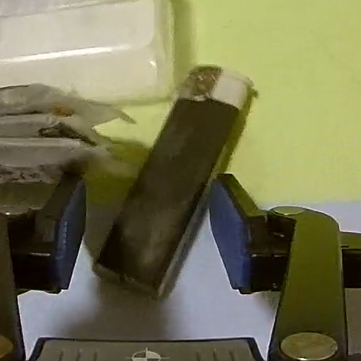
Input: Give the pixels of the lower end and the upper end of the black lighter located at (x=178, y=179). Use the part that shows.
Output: (x=128, y=289) and (x=226, y=68)
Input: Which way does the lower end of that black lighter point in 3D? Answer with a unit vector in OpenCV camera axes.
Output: [-0.38, 0.86, -0.34]
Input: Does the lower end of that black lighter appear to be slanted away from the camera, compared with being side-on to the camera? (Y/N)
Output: N
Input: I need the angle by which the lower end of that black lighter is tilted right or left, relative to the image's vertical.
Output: Left by 24°
